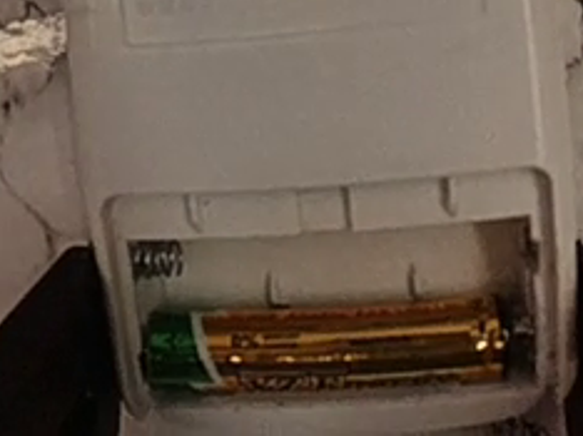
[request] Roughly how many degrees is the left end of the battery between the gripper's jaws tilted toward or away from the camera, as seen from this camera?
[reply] Away by 6 degrees
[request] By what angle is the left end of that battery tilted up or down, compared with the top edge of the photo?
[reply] Down by 2 degrees
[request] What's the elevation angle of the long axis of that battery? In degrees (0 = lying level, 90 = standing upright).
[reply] 0 degrees
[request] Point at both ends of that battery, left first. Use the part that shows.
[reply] 145,352 and 507,336
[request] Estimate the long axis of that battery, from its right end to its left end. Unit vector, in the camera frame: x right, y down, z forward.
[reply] [-0.99, 0.05, 0.13]
